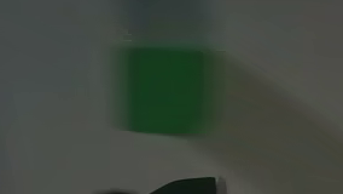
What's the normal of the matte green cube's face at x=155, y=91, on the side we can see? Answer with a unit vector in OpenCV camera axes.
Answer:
(-0.17, 0.07, -0.98)
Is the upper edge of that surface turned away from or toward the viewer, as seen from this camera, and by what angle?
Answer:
4° toward
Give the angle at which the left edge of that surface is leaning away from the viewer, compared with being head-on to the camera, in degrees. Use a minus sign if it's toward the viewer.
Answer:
12
